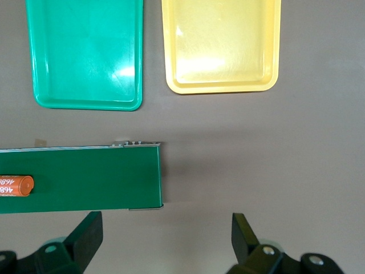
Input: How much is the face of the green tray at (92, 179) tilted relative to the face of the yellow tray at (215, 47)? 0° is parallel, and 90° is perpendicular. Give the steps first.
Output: Normal (right, down, forward): (0.04, 0.15, -0.99)
Other normal: (0.03, 0.18, -0.98)
Result: 2 degrees
